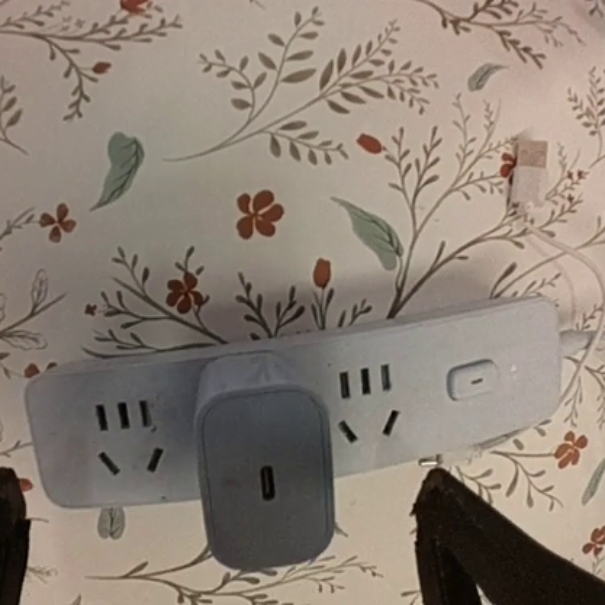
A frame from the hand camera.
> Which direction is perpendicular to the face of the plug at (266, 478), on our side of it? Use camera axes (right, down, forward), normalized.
x=0.19, y=0.04, z=-0.98
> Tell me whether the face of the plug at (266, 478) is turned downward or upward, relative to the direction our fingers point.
Up.
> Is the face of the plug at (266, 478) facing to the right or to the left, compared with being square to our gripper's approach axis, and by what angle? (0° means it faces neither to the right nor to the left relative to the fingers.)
Right by 2 degrees.
